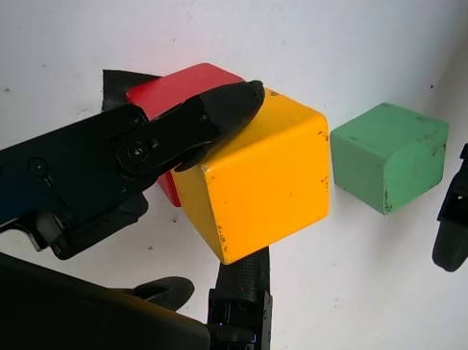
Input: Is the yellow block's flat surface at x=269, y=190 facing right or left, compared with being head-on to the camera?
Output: Right
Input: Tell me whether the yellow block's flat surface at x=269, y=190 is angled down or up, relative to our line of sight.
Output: Down
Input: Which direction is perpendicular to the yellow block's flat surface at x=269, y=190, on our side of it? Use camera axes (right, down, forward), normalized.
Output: x=0.48, y=0.39, z=-0.79
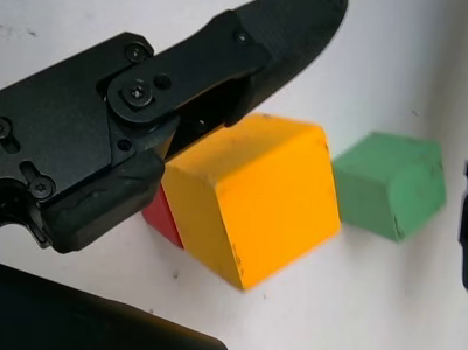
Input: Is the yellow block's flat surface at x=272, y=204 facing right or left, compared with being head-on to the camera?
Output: Right
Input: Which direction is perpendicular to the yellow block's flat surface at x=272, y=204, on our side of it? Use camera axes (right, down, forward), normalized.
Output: x=0.55, y=0.20, z=-0.81
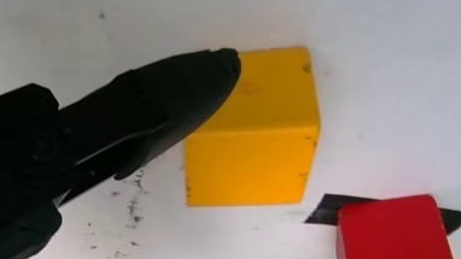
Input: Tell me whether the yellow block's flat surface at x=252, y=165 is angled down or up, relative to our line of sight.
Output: Down
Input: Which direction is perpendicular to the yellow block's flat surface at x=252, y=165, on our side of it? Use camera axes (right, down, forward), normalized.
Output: x=0.08, y=0.62, z=-0.78
